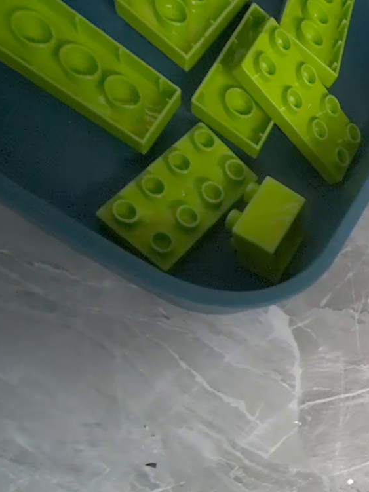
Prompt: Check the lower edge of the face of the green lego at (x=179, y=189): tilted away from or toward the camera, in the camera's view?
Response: Toward.

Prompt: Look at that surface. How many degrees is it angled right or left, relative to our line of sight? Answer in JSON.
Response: {"direction": "right", "degrees": 5}

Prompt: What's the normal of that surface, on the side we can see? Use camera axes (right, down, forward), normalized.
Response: x=0.06, y=-0.32, z=-0.95

